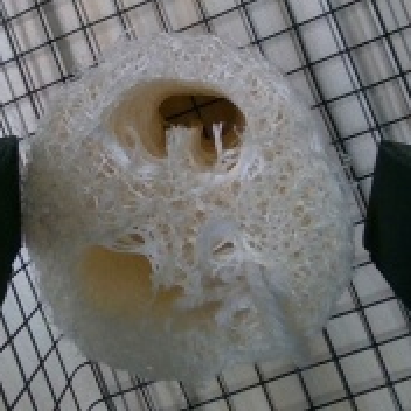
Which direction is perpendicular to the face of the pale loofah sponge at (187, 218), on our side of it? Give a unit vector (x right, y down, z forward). [-0.18, 0.08, -0.98]
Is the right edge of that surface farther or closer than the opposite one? Closer
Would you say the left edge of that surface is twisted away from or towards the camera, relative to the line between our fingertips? Away
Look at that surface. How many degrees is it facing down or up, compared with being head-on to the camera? 6 deg down
